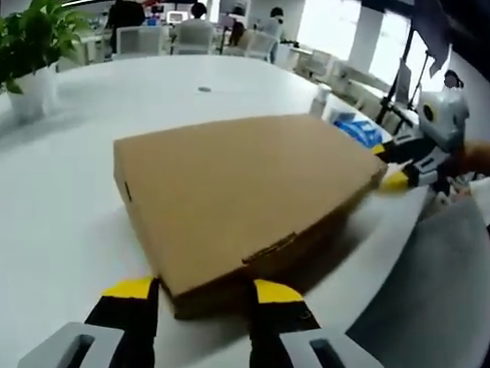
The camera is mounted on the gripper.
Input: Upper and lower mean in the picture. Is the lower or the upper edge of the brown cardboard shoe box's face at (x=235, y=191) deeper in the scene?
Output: Upper
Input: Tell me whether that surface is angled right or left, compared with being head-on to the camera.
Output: Right
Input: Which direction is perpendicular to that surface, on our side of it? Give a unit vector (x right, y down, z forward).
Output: (0.21, -0.73, -0.65)
